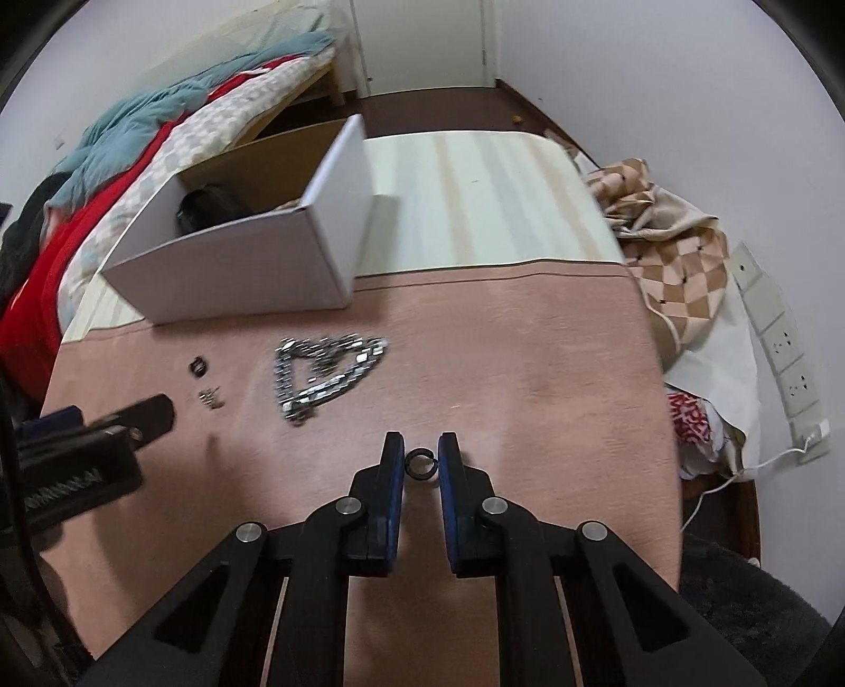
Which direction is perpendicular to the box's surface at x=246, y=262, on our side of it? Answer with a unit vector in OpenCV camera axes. (-0.03, 0.86, -0.51)
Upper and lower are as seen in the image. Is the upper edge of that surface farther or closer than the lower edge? Closer
